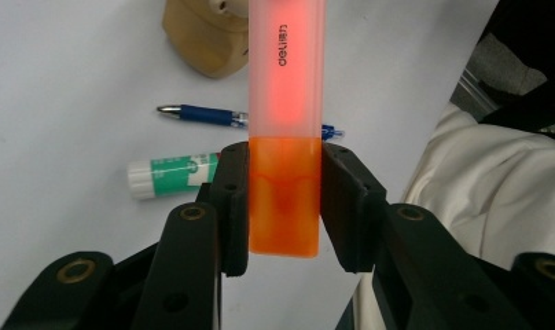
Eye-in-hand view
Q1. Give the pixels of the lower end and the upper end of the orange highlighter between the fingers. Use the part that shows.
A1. (279, 255) and (291, 0)

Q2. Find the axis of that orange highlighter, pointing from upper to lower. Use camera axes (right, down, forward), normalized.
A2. [-0.04, 0.99, 0.15]

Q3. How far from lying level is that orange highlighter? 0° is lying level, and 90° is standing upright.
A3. 17 deg

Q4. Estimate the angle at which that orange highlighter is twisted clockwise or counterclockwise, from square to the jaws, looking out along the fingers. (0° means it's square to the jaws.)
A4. CW by 2 deg

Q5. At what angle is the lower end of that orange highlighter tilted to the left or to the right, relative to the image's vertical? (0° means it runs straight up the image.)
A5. Left by 3 deg

